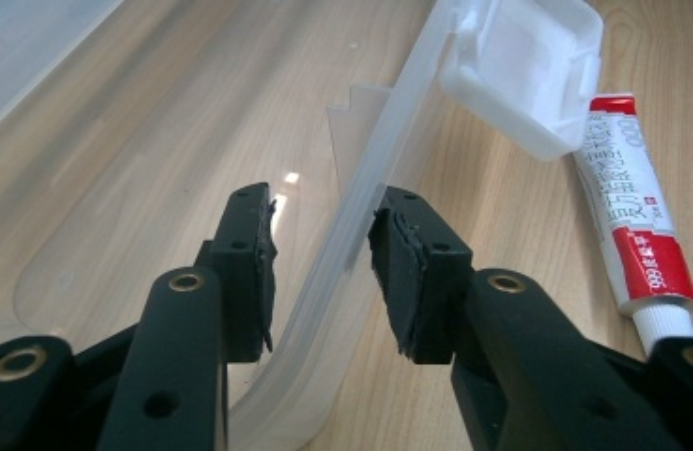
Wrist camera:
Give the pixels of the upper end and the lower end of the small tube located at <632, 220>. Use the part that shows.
<596, 97> and <671, 354>
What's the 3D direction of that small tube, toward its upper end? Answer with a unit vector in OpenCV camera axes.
[0.15, -0.82, 0.56]
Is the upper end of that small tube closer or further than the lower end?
Further.
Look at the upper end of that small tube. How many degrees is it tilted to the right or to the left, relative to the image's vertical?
Left by 16 degrees.
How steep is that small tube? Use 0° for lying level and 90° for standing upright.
4 degrees.
